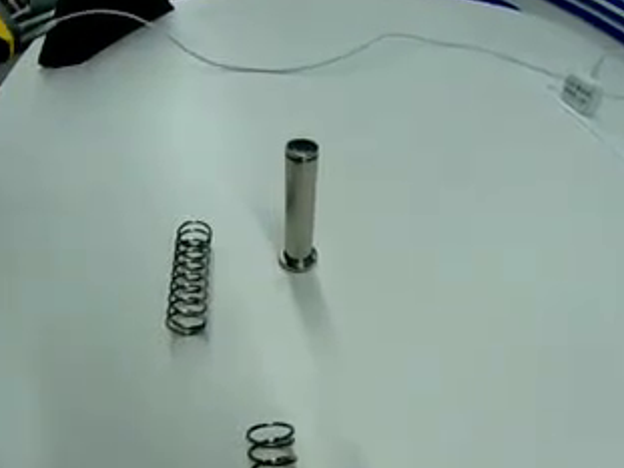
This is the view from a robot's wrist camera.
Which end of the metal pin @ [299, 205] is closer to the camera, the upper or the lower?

Upper

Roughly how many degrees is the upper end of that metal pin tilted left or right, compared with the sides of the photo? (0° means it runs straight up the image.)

2 deg right

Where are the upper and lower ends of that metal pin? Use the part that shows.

[302, 139] and [297, 271]

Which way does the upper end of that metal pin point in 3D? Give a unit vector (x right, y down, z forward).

[0.05, -0.72, -0.70]

